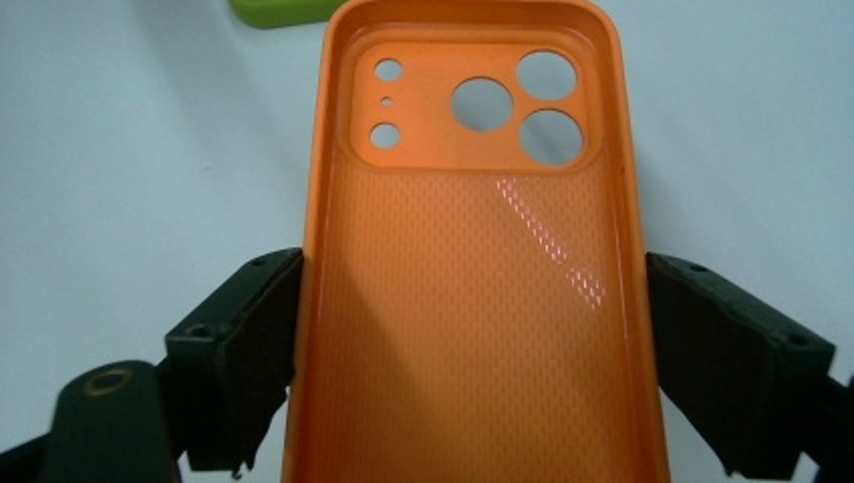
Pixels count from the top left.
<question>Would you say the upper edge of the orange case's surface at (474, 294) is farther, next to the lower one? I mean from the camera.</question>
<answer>yes</answer>
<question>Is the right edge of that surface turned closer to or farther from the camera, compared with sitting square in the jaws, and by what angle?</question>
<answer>1° closer</answer>
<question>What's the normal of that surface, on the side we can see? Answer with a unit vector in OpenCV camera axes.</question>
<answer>x=-0.01, y=-0.30, z=-0.96</answer>
